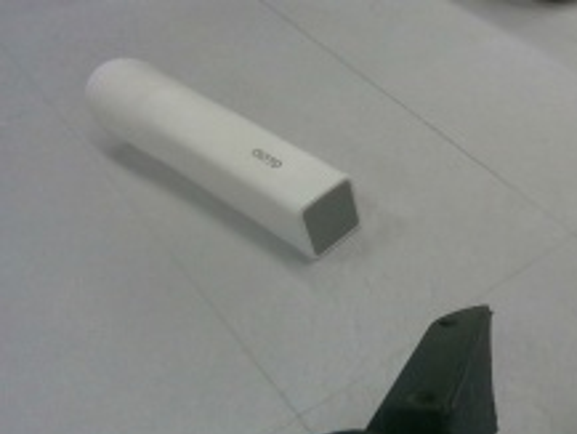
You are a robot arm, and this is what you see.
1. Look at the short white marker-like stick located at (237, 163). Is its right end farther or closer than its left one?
closer
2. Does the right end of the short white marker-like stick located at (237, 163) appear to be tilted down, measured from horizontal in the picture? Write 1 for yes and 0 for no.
1
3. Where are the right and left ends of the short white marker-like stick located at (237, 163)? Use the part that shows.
(353, 232) and (90, 76)
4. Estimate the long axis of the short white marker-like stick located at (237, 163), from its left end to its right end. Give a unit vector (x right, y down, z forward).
(0.65, 0.41, -0.63)
